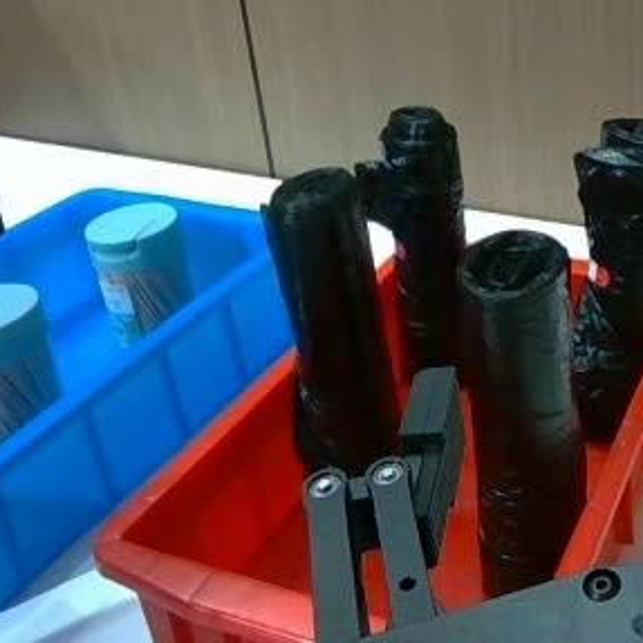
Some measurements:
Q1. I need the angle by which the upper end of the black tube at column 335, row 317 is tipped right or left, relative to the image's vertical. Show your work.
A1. Ends: upper column 316, row 169; lower column 356, row 474
Result: 7 deg left

